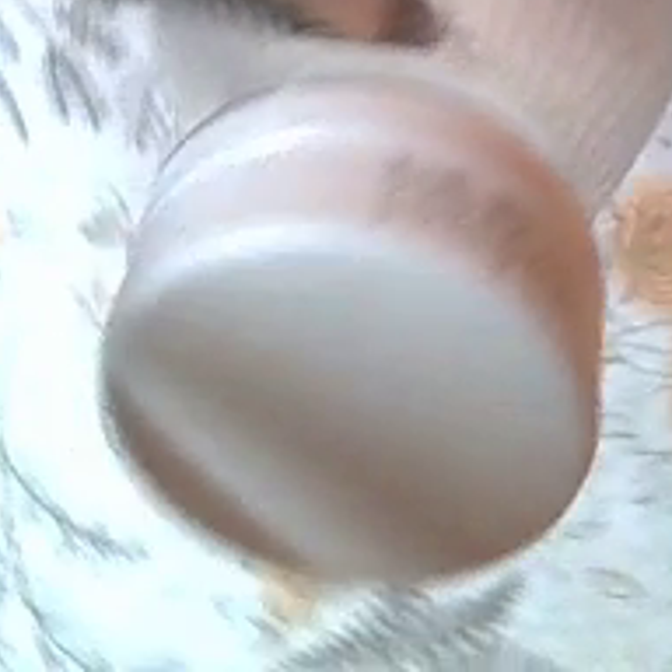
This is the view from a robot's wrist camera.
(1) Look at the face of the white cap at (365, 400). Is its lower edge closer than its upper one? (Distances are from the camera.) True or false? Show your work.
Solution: Normal (right, down, forward): x=-0.15, y=0.68, z=-0.72
Result: false
